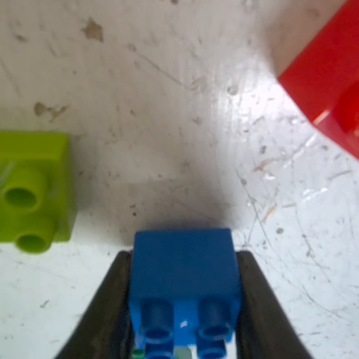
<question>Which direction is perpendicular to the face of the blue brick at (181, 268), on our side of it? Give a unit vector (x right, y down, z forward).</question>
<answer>[0.04, -0.79, -0.62]</answer>
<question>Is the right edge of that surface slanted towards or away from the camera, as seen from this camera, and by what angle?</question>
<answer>Away from the camera by 3°</answer>
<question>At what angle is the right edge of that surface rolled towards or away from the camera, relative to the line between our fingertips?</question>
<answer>Away from the camera by 3°</answer>
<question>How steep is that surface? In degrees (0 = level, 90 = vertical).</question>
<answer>82°</answer>
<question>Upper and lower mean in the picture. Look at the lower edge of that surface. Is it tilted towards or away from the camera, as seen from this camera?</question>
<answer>Towards the camera</answer>
